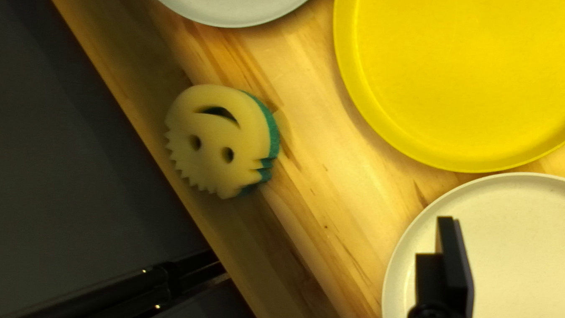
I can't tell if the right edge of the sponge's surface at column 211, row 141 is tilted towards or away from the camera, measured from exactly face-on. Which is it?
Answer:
Towards the camera.
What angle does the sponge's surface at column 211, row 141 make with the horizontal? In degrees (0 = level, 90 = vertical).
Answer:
1 degree.
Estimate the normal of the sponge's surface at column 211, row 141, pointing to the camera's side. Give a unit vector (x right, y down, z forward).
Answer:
(-0.42, 0.01, -0.91)
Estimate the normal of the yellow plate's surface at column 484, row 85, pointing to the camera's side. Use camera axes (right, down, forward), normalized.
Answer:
(-0.42, 0.00, -0.91)
